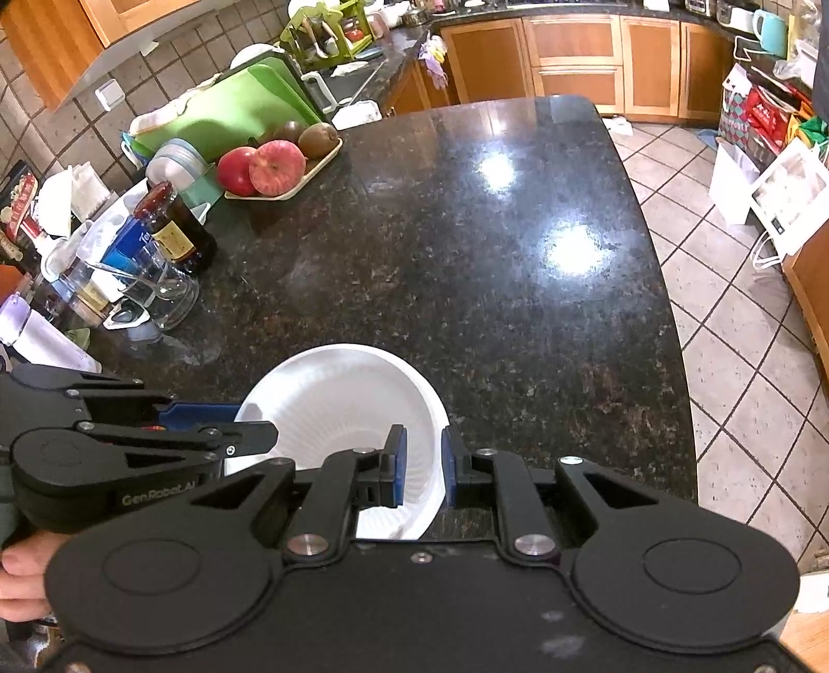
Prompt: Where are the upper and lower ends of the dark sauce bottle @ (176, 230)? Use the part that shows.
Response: (148, 191) and (205, 269)

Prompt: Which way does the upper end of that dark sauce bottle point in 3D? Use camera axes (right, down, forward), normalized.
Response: (-0.29, -0.61, -0.74)

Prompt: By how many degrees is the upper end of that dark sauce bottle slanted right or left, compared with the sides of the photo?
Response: 36° left

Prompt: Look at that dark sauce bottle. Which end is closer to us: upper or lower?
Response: upper

